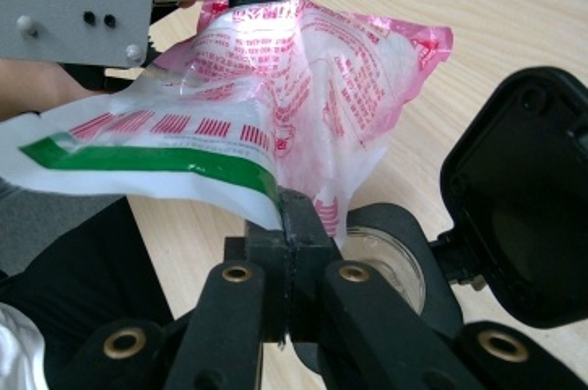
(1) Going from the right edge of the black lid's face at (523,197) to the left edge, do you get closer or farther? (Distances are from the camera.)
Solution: Farther.
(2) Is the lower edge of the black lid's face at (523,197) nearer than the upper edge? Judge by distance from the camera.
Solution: No.
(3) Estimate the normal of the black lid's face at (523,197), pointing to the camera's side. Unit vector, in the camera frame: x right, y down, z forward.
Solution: [-0.97, 0.18, -0.16]
